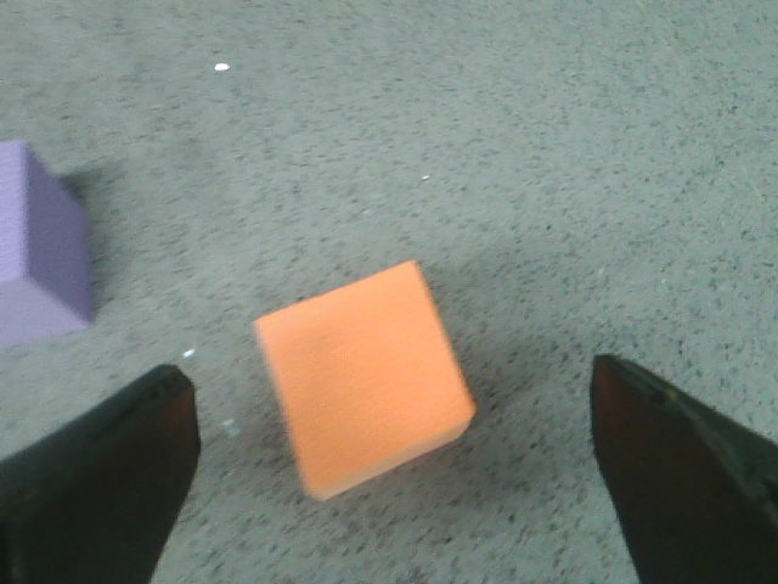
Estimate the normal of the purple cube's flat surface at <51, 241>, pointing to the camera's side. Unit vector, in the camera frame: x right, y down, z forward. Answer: [0.97, -0.21, 0.13]
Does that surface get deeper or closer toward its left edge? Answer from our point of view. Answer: closer
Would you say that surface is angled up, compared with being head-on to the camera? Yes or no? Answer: yes
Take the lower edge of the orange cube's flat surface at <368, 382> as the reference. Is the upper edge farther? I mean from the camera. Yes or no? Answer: yes
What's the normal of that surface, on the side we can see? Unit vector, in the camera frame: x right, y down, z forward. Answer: [0.04, -0.35, -0.94]
